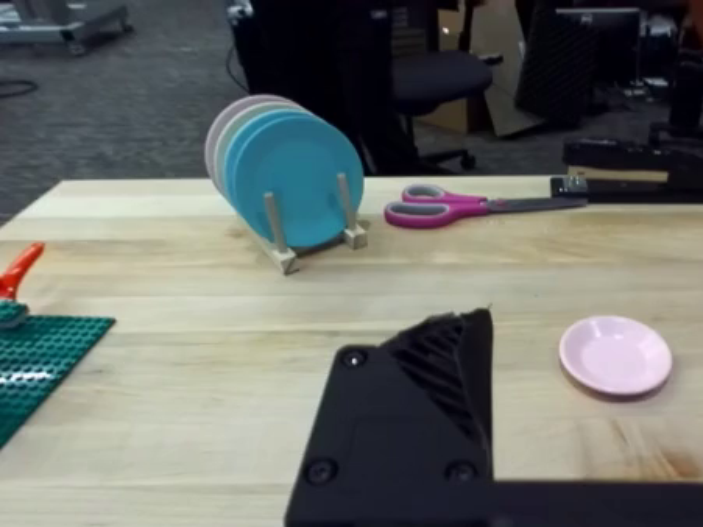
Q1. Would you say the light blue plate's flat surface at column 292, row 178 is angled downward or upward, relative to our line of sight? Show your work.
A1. Normal (right, down, forward): (0.42, 0.28, -0.86)
Result: downward

